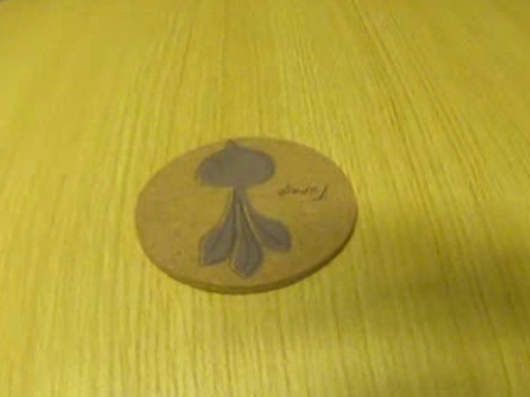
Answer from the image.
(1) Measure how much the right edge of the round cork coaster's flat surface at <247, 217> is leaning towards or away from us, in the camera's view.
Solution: 2° towards us.
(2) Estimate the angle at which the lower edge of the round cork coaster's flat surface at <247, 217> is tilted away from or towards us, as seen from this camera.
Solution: 42° towards us.
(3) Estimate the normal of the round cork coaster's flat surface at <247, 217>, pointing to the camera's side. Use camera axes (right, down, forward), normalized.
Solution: (0.00, -0.70, -0.72)
